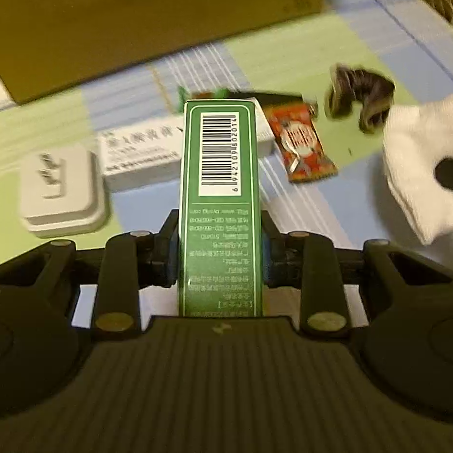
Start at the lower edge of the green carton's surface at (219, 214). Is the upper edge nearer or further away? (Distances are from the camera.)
Further away.
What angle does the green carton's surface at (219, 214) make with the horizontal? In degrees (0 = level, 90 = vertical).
8 degrees.
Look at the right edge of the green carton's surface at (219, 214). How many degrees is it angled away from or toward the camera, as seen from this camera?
1 degree toward.
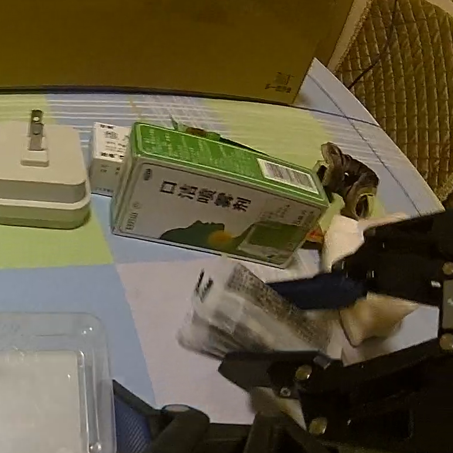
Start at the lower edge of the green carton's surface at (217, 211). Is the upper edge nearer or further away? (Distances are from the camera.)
Nearer.
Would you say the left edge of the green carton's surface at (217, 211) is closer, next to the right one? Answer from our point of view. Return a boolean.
True
